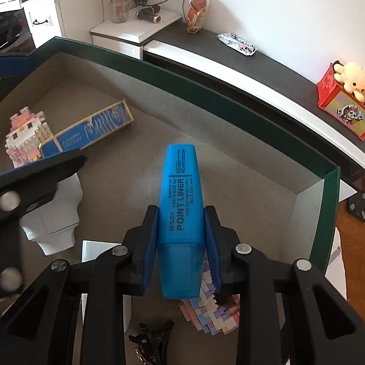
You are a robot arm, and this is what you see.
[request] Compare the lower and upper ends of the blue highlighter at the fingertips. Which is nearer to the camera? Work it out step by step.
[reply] Ends: upper (182, 144); lower (181, 298)
Axis, lower to upper (right, down, forward): x=0.01, y=-0.81, z=0.59
Result: the lower end
